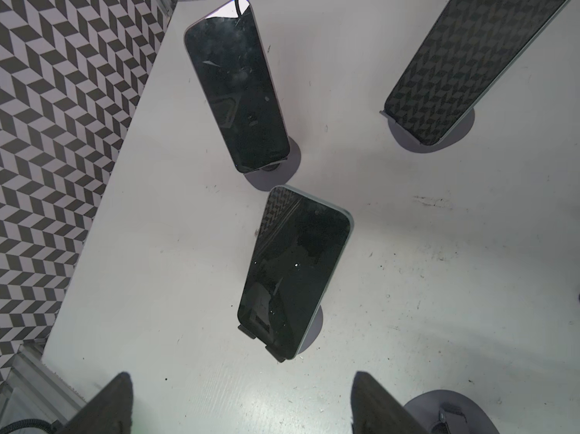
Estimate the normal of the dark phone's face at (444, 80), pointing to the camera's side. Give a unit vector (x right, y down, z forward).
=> (-0.64, 0.46, -0.62)
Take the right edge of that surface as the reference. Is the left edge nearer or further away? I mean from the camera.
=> further away
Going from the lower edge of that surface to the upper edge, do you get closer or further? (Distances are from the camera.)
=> closer
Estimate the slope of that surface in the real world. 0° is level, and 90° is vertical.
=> 56°
